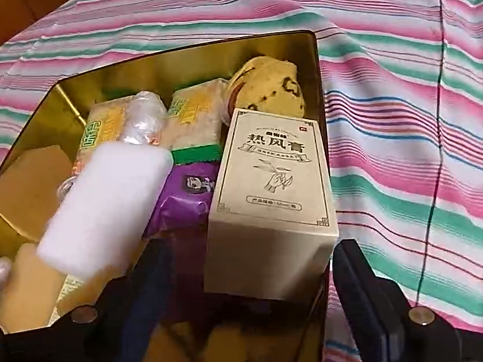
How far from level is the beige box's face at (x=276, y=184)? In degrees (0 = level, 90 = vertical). 22 degrees
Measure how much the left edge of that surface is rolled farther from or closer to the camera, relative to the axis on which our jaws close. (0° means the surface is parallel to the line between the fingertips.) Closer to the camera by 4 degrees
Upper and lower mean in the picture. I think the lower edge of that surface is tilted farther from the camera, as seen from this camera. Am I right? No
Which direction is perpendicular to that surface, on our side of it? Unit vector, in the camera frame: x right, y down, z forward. (0.05, -0.75, -0.66)
